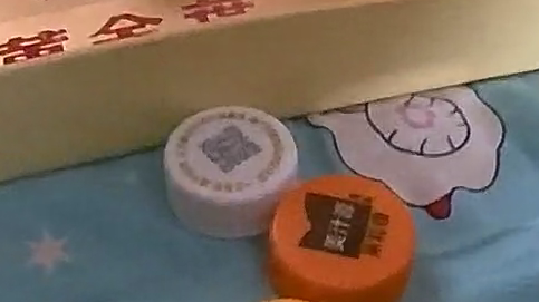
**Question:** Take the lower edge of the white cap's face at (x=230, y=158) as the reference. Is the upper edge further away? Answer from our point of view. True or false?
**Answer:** true

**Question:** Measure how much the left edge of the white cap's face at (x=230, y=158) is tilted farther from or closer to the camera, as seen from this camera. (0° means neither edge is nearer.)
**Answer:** 3° farther

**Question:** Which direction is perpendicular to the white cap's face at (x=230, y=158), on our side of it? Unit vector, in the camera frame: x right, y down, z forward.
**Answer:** (0.00, -0.67, -0.75)

